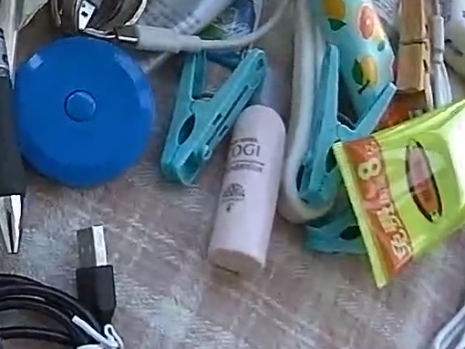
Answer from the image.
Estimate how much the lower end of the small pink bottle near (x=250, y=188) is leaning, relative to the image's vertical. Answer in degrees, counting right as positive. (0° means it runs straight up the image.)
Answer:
-11
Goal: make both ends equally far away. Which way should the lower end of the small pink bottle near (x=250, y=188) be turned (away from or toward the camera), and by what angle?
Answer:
Turn it 25° away from the camera
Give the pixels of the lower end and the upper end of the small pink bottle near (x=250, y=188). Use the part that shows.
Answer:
(x=231, y=272) and (x=263, y=103)
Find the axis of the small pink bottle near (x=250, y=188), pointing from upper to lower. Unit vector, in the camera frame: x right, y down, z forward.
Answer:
(-0.20, 0.88, -0.44)
